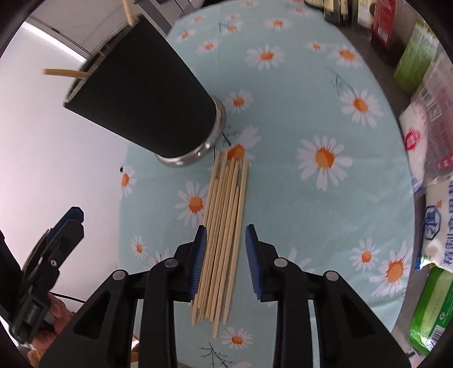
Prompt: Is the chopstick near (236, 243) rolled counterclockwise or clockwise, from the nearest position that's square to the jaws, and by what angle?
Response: 7 degrees clockwise.

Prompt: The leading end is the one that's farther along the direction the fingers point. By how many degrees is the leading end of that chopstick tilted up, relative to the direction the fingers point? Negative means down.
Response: 67

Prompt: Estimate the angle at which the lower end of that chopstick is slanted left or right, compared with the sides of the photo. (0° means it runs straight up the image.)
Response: 7 degrees left.

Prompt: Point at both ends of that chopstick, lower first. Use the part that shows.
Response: (224, 324) and (245, 160)

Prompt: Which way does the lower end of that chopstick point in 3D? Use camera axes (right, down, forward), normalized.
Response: [-0.12, 0.98, -0.16]

